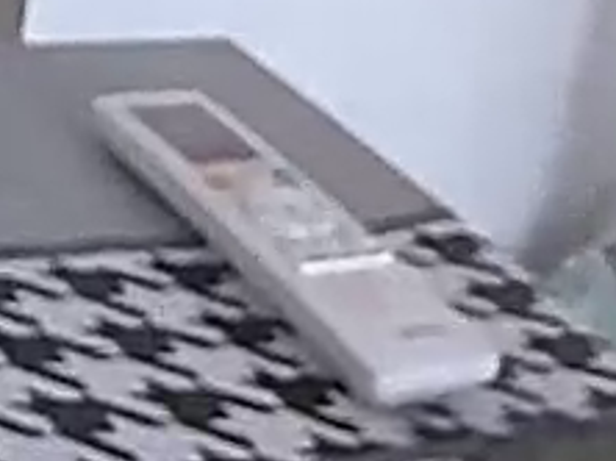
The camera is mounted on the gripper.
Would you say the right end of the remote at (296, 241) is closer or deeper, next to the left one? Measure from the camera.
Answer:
closer
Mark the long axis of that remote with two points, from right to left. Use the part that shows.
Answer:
(473, 406) and (111, 80)
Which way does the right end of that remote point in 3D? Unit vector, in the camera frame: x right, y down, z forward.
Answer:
x=0.56, y=0.45, z=-0.69
